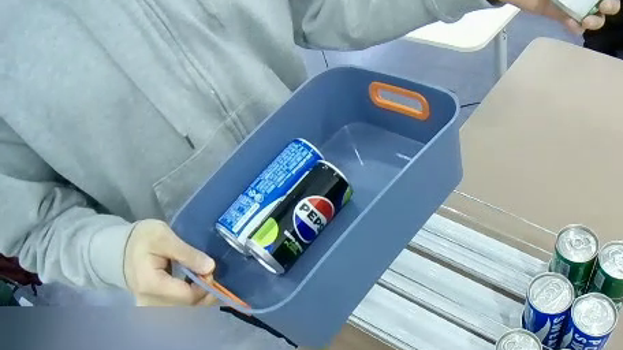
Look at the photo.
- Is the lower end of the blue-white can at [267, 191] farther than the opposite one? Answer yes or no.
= no
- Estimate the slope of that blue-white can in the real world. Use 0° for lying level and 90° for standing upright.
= 5 degrees
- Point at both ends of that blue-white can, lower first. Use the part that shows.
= [225, 240] and [310, 144]
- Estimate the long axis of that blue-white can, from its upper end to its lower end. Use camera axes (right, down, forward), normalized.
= (-0.65, 0.72, -0.26)
